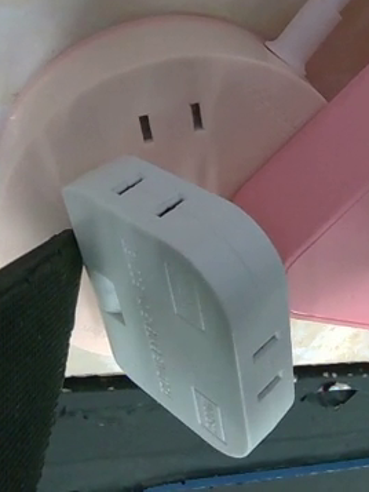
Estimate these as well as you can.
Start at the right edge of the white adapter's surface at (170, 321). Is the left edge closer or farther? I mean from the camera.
farther
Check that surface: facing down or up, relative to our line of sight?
down
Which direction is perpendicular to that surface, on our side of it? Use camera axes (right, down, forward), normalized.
x=-0.71, y=0.48, z=-0.51
